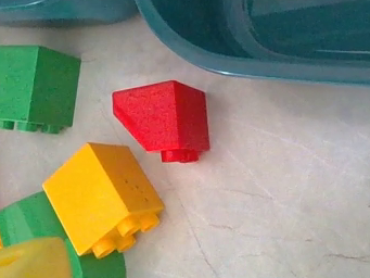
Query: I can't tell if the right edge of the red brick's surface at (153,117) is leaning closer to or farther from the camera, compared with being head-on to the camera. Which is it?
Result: Closer
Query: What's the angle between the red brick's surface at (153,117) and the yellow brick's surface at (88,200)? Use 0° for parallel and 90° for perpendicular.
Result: 2°
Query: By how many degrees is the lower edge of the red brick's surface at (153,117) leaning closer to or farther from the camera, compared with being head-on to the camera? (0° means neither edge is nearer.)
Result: Closer by 6°
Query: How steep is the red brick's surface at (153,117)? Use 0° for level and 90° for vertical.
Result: 0°
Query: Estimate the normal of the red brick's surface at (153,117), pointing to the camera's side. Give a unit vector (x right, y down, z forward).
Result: x=-0.45, y=-0.05, z=-0.89
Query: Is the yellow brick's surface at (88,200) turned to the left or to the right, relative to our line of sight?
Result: Left
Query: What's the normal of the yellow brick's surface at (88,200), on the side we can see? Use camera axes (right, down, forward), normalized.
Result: x=-0.44, y=-0.08, z=-0.90
